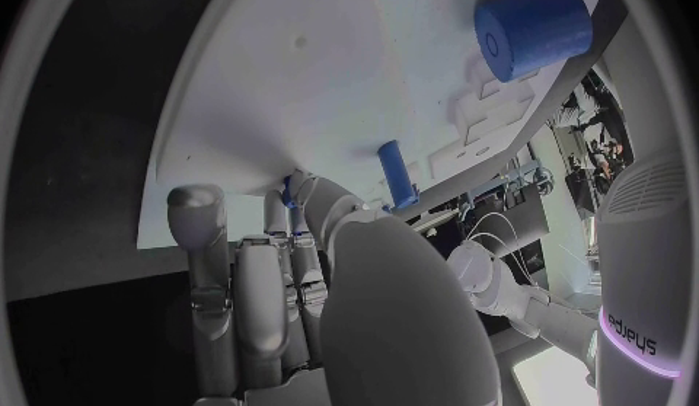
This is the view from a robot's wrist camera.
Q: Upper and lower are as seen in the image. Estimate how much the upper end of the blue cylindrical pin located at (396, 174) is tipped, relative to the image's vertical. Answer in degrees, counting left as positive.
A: 18
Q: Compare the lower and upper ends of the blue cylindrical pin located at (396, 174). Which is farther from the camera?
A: The upper end.
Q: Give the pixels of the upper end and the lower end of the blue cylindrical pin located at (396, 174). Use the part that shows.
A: (386, 143) and (407, 206)
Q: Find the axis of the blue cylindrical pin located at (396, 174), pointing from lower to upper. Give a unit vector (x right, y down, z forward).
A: (-0.31, -0.91, 0.27)
